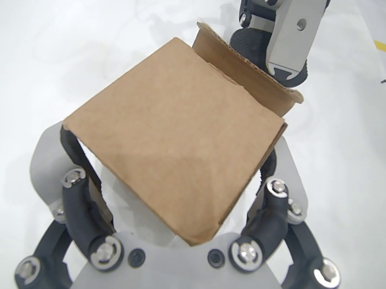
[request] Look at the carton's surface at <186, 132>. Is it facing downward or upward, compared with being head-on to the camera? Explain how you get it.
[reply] Normal (right, down, forward): (0.26, -0.31, -0.92)
Result: Up.
